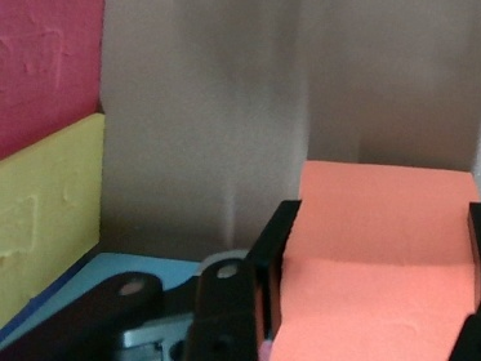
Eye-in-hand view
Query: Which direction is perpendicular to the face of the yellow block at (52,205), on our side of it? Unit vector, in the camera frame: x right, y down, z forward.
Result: x=0.93, y=0.22, z=-0.29
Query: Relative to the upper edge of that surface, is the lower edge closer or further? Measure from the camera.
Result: Further
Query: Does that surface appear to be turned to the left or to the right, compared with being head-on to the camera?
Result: To the right
